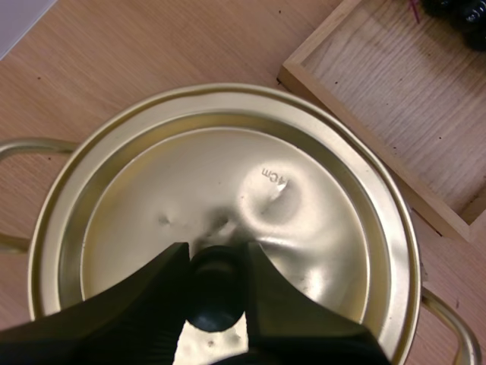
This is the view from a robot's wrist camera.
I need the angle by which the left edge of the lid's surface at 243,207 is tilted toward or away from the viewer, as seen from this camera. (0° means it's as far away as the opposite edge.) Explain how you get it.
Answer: Normal (right, down, forward): (-0.05, 0.01, -1.00)
Result: away by 3°
